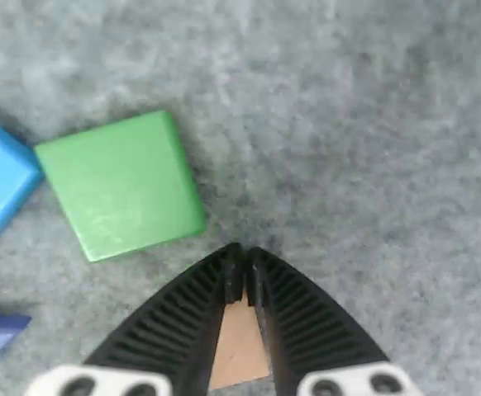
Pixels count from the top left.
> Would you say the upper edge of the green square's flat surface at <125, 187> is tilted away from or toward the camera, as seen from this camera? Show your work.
Normal (right, down, forward): x=0.01, y=0.26, z=-0.96
Result: toward
